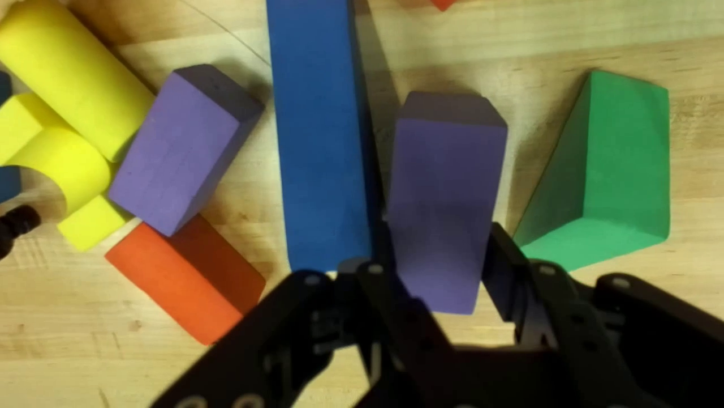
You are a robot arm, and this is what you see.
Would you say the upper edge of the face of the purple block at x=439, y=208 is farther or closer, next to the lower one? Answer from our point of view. closer
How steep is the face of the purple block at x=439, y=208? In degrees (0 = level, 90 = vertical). 4°
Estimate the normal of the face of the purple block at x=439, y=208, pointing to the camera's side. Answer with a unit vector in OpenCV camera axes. [-0.17, 0.36, -0.92]
